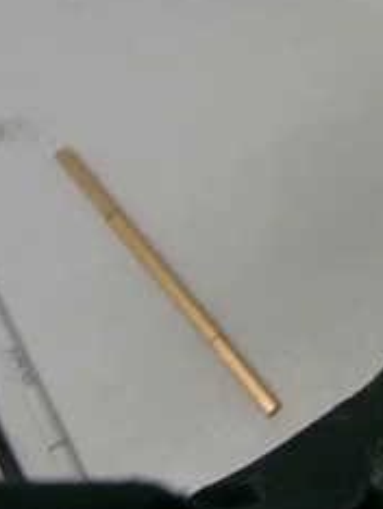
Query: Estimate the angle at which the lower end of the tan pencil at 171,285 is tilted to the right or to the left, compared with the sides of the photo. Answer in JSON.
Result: {"direction": "right", "degrees": 39}
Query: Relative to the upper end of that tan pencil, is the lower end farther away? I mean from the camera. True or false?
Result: False
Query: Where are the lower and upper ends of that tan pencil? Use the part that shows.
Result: 276,412 and 60,149
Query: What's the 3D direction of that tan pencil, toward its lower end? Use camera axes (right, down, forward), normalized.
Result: [0.57, 0.73, -0.38]
